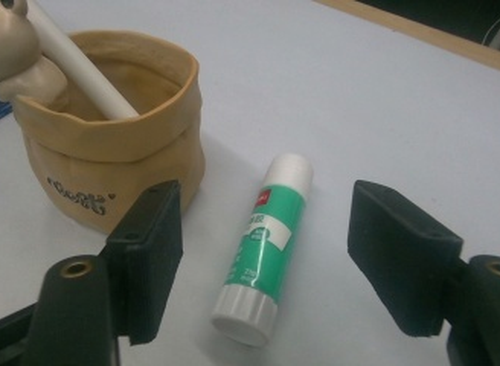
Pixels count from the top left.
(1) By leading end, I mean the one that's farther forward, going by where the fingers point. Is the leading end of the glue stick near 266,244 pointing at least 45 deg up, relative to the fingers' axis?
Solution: No.
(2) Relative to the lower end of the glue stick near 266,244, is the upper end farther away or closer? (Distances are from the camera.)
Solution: Farther away.
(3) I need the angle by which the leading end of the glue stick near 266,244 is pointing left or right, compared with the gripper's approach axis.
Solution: Right by 21 deg.
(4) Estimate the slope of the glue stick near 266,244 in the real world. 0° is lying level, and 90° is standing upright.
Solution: 1 deg.
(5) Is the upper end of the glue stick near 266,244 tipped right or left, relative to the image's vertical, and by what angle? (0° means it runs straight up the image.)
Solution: Right by 17 deg.
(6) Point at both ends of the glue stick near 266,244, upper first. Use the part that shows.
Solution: 293,154 and 238,340
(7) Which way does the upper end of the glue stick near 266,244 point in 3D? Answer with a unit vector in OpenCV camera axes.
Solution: (0.28, -0.71, 0.64)
